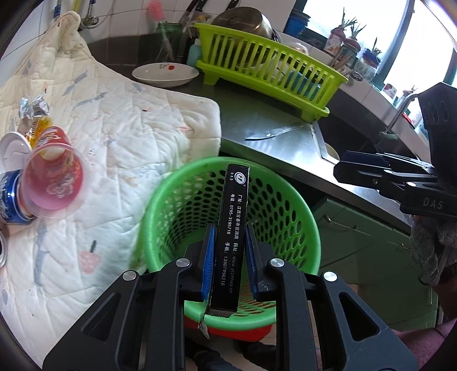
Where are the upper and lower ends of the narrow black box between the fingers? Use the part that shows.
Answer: column 237, row 164 and column 222, row 317
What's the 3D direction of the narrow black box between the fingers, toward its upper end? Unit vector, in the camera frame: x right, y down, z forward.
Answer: x=0.09, y=-0.86, z=0.50
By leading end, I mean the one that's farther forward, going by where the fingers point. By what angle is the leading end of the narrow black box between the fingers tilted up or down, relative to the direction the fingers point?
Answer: up by 44 degrees
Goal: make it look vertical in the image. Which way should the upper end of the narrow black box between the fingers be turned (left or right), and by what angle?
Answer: turn it left by 5 degrees
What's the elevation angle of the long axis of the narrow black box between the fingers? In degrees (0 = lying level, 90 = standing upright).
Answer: 6 degrees
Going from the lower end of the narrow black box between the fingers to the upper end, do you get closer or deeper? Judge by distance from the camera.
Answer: deeper
